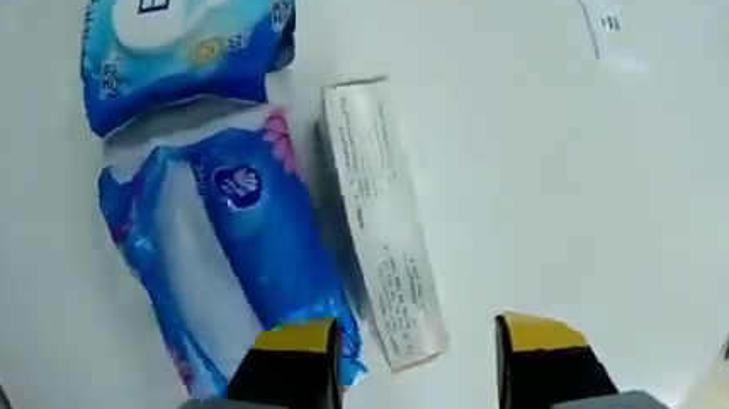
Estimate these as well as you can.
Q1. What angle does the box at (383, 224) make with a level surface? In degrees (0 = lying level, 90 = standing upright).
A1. 1°.

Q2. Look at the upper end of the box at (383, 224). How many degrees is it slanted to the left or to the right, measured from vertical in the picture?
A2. Left by 14°.

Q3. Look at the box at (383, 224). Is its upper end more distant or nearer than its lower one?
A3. Nearer.

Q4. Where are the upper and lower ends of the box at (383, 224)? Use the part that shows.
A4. (351, 82) and (420, 364)

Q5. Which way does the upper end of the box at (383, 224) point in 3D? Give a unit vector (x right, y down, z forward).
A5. (-0.23, -0.97, -0.10)

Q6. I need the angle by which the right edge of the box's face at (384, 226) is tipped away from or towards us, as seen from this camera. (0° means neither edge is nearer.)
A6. Away by 19°.

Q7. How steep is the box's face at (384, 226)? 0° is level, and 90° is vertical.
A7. 4°.

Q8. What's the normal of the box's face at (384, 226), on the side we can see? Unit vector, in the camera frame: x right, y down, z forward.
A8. (0.27, 0.04, -0.96)

